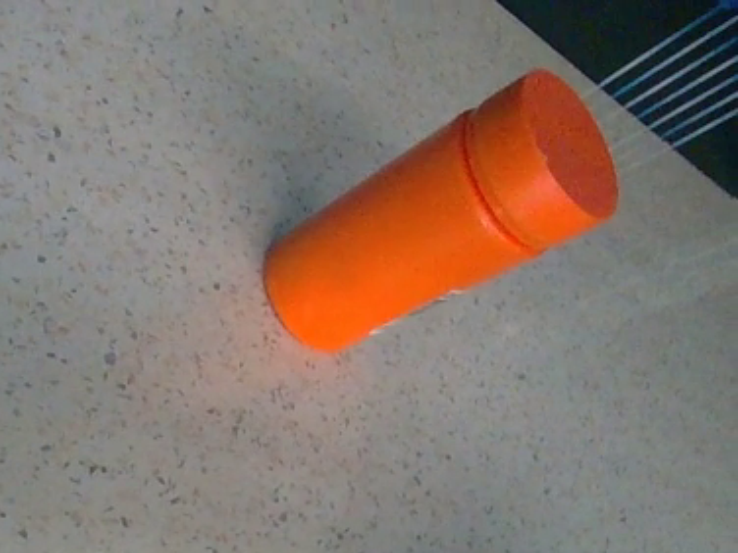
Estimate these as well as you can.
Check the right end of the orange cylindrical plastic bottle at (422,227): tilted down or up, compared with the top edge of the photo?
up

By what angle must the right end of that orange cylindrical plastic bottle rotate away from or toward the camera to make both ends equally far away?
turn it 28° away from the camera

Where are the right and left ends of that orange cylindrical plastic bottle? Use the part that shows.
(596,124) and (277,313)

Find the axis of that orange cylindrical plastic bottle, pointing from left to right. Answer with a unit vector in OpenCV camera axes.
x=0.75, y=-0.42, z=-0.52

